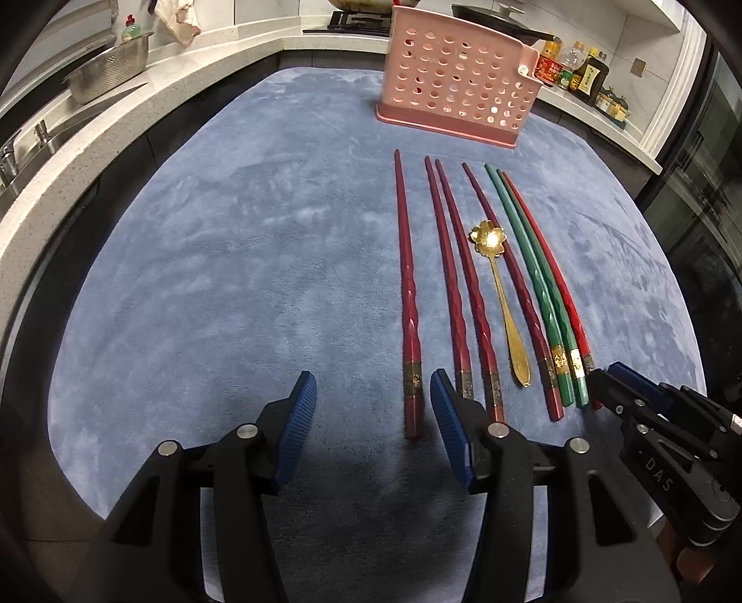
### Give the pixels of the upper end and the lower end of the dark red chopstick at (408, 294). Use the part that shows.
(396, 149) and (414, 439)

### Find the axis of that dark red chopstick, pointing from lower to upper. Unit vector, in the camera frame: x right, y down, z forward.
x=0.02, y=-0.86, z=0.50

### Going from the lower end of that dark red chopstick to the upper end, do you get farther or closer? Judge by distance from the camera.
farther

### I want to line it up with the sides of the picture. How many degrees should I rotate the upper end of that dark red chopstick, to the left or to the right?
turn it 3 deg right

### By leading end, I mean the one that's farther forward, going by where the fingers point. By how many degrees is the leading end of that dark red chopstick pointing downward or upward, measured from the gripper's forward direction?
44 deg up

